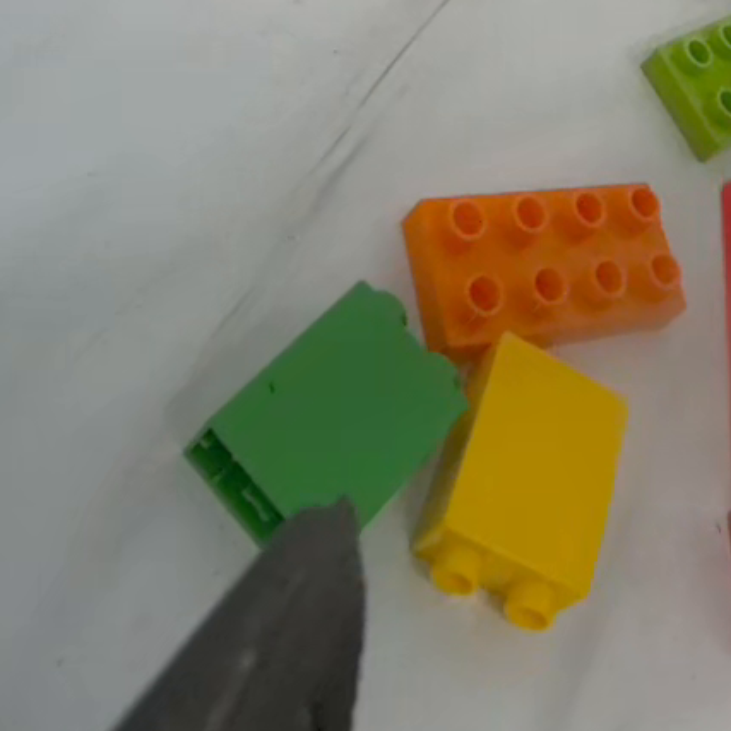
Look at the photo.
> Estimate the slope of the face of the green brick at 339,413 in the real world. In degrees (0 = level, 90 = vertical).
1 degree
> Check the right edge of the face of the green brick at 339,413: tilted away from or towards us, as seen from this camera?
away
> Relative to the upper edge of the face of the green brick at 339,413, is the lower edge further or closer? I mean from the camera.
closer
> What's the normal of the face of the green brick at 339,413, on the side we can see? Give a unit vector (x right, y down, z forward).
x=0.36, y=-0.35, z=-0.86
